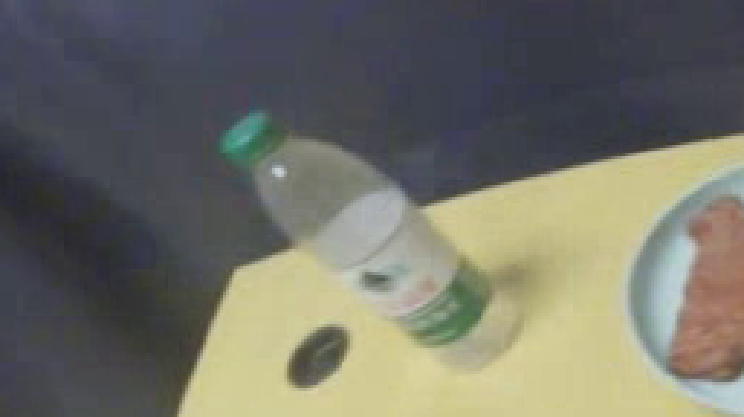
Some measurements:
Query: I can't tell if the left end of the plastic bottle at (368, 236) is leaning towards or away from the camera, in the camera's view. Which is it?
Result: Towards the camera
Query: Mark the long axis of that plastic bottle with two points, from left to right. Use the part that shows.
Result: (234, 125) and (497, 354)
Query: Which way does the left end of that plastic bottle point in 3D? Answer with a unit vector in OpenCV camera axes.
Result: (-0.63, -0.69, -0.35)
